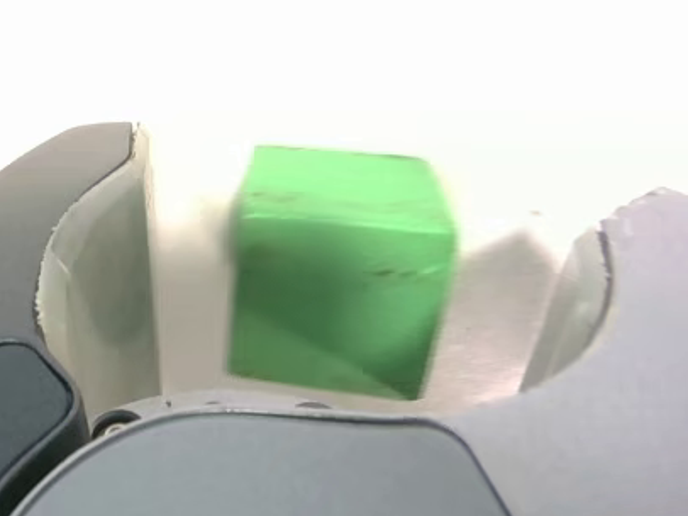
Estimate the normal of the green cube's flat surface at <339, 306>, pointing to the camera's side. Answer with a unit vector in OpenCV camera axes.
(0.05, 0.47, -0.88)
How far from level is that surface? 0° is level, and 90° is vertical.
0 degrees
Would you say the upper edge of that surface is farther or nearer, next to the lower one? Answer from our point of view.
nearer
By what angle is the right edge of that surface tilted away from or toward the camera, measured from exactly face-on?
3 degrees away
